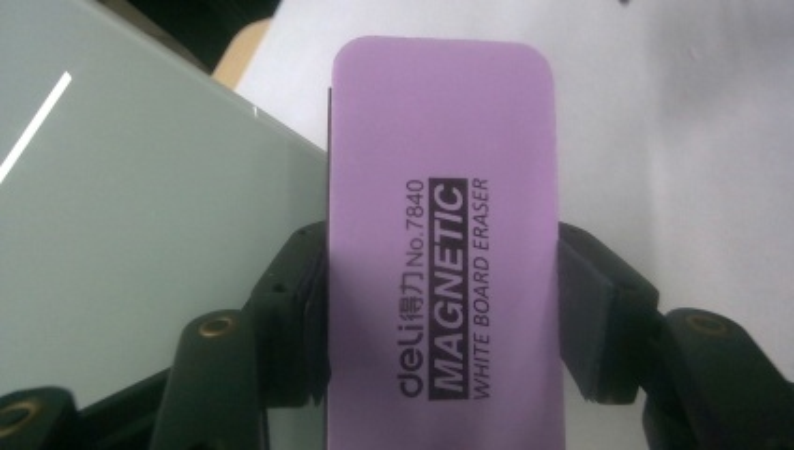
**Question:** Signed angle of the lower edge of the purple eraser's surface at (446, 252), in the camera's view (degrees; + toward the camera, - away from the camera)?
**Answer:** 5

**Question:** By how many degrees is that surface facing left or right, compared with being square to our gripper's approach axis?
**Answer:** Right by 4°

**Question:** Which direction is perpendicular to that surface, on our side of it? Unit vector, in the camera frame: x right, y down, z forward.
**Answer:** [0.06, -0.15, -0.99]

